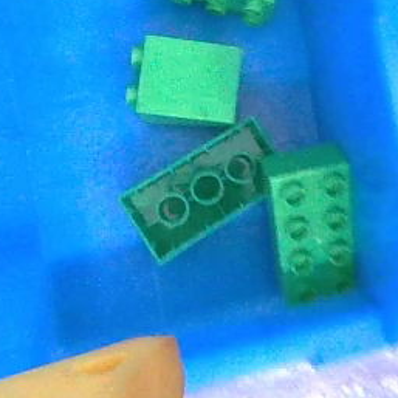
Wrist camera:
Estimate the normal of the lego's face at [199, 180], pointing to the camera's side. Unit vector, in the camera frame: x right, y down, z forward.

x=-0.04, y=-0.04, z=-1.00

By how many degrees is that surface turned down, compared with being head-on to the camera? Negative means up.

-4

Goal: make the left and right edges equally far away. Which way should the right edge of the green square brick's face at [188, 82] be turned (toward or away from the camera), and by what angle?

turn it away from the camera by 2 degrees

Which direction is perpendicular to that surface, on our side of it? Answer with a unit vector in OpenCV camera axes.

x=-0.02, y=0.01, z=-1.00

